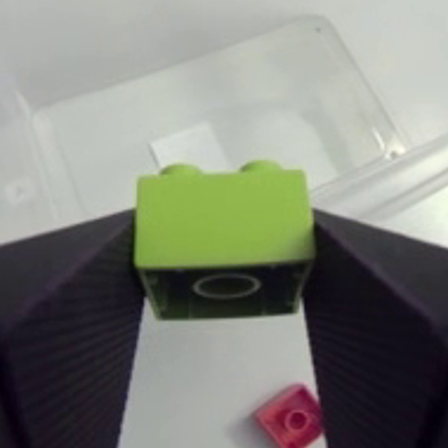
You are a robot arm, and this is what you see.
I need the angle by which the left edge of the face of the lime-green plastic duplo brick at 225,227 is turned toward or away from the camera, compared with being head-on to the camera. 1° away from the camera
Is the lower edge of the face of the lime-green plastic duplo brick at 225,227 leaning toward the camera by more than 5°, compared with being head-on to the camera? yep
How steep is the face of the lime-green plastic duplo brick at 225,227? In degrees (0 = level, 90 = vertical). 7°
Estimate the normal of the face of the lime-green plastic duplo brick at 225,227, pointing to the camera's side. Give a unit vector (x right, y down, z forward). (-0.03, -0.24, -0.97)
